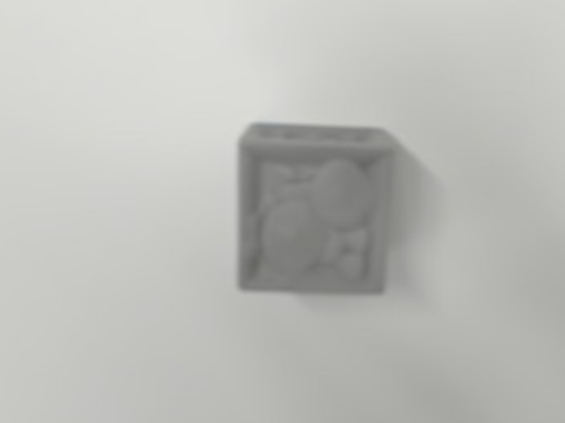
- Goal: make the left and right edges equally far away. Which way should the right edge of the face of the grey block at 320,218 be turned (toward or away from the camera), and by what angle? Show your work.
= Normal (right, down, forward): x=-0.06, y=0.19, z=-0.98
Result: turn it away from the camera by 1 degree
